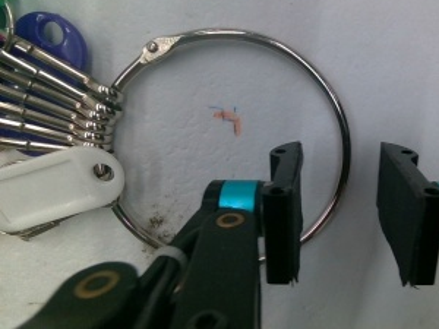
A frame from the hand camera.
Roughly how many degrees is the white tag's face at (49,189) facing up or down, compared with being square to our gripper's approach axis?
3° down

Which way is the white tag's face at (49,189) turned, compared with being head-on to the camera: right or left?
left

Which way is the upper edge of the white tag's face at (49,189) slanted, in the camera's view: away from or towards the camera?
towards the camera

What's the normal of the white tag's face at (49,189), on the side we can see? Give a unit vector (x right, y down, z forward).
[-0.15, 0.39, -0.91]

